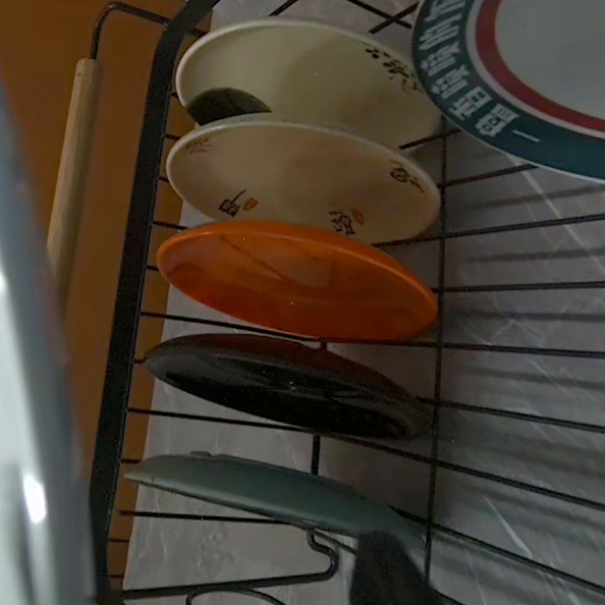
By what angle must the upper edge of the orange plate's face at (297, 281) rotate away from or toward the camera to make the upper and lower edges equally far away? turn it 64° away from the camera
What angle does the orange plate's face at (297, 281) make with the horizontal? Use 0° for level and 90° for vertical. 76°
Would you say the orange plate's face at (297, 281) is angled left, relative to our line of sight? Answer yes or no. yes
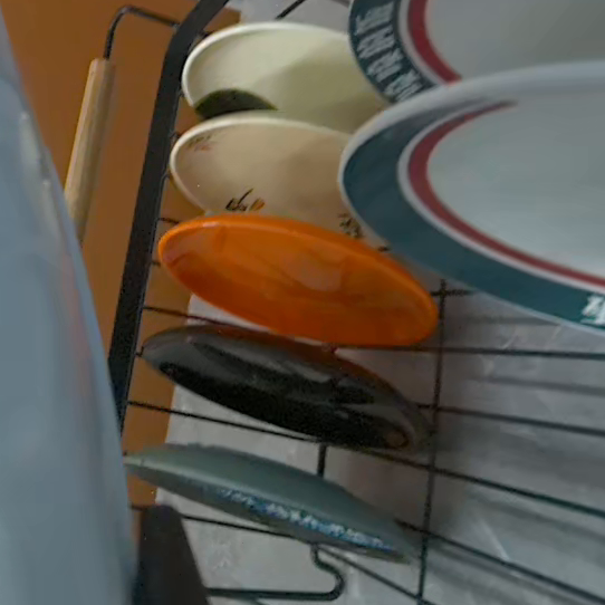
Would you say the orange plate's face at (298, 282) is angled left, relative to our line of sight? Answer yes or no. yes
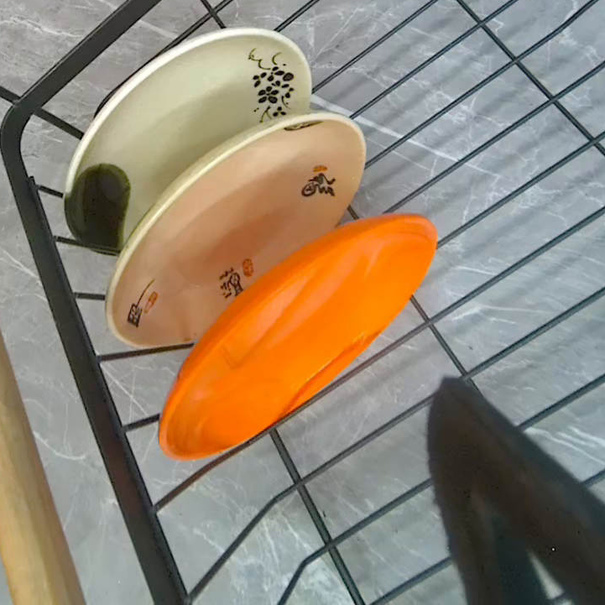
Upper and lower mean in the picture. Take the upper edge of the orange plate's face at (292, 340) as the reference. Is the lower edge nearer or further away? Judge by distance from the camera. further away
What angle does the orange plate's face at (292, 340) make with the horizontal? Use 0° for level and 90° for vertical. 74°
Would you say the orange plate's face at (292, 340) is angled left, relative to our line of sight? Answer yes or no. no
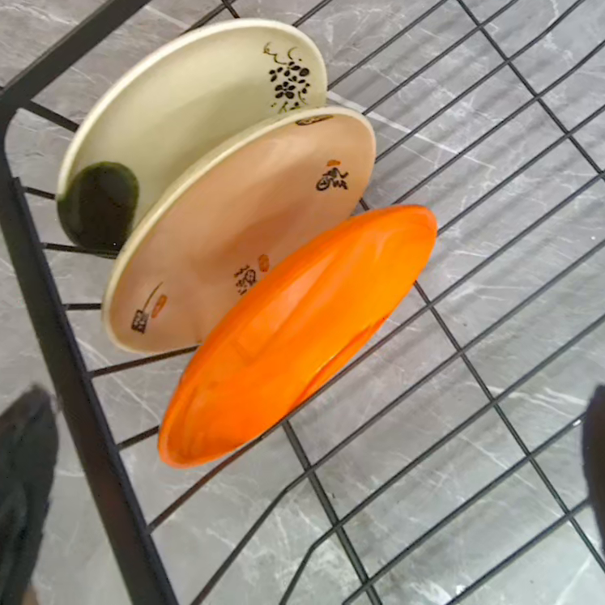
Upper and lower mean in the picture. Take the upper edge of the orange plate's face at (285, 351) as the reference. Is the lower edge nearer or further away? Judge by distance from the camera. further away
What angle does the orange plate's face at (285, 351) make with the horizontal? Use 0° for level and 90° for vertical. 71°
